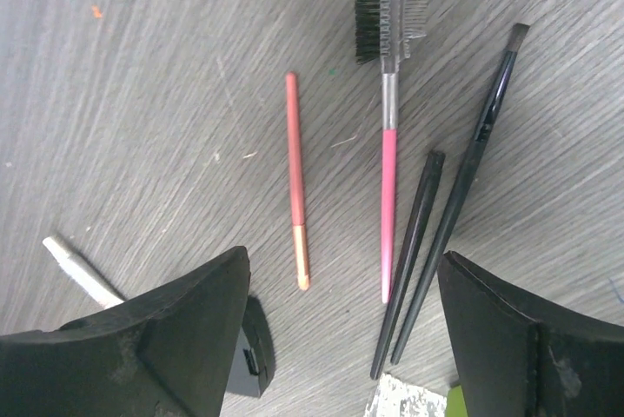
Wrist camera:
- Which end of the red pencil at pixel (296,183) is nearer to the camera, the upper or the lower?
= upper
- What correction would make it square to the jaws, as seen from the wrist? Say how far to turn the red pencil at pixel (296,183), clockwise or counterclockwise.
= 0 degrees
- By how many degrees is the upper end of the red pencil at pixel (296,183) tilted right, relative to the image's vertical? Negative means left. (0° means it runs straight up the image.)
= -3
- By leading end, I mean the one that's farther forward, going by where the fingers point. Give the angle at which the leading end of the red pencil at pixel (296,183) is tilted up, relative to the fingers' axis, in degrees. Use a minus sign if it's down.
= 66
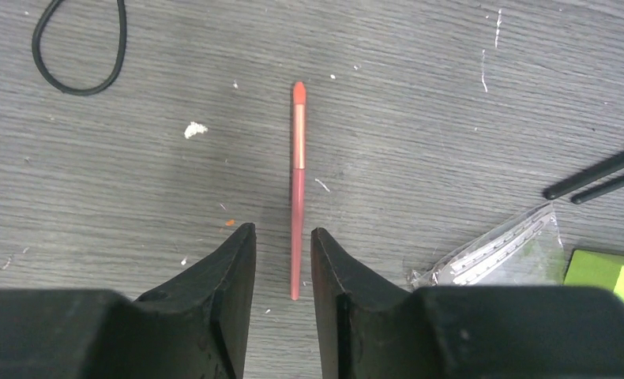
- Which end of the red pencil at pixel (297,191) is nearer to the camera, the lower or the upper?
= upper
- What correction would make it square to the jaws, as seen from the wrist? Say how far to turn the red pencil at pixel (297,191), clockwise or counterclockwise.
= turn it counterclockwise by 1 degree
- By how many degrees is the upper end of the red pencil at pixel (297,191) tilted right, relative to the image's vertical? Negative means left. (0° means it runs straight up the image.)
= 1
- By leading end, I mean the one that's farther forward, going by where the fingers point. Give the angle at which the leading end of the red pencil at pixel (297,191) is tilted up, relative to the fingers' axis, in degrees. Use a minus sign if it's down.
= 50
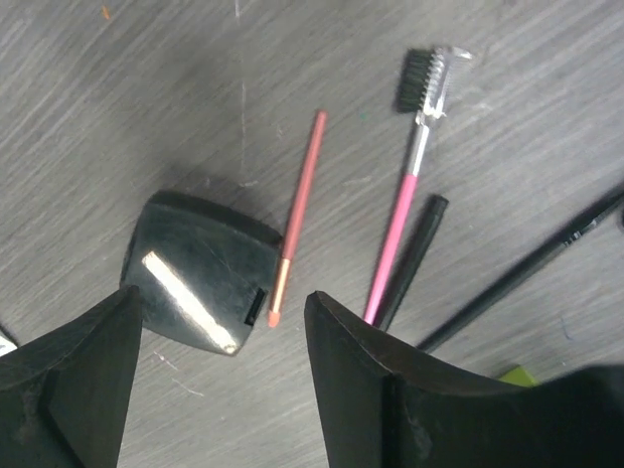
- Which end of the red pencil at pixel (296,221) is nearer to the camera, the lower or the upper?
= upper
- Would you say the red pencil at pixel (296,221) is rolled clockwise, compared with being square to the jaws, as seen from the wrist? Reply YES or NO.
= YES
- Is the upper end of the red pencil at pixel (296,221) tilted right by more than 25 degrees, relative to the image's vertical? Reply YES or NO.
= NO
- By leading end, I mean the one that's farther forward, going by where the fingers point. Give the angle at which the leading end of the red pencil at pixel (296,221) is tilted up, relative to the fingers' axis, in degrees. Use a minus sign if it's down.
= 62
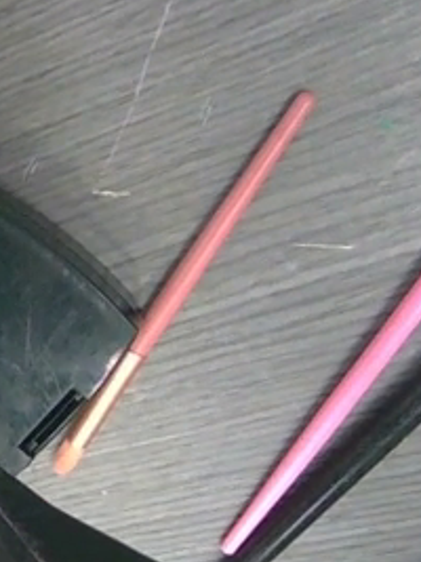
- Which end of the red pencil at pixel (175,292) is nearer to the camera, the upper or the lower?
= upper
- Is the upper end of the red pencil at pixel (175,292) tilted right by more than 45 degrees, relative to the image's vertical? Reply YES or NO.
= NO
